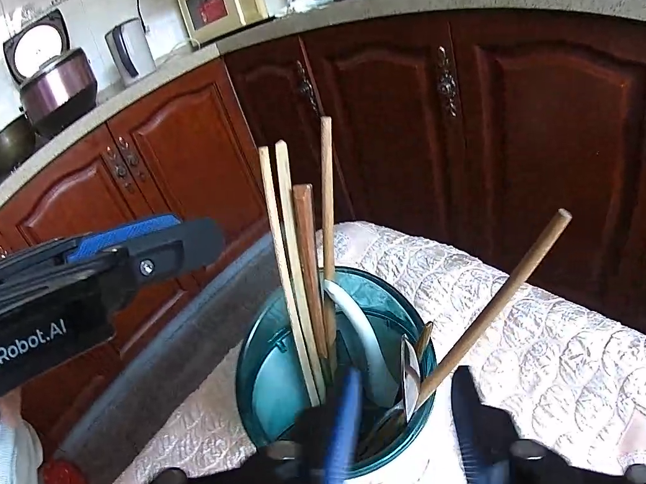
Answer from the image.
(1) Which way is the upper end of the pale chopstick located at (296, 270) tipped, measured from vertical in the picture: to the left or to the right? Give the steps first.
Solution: Ends: upper (279, 140); lower (321, 399)
Result: Left
